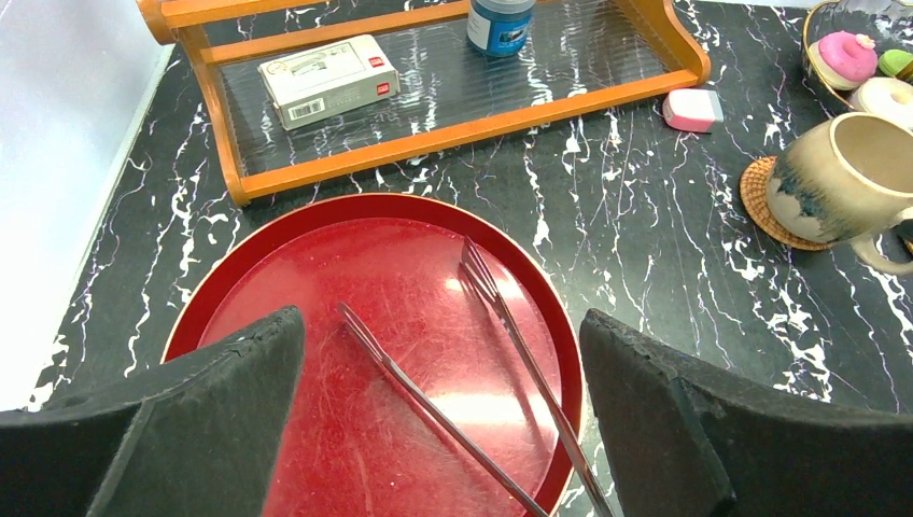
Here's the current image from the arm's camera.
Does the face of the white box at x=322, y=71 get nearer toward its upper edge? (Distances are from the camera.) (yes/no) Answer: no
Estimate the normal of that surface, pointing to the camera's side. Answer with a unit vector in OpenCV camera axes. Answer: x=0.12, y=-0.39, z=-0.91
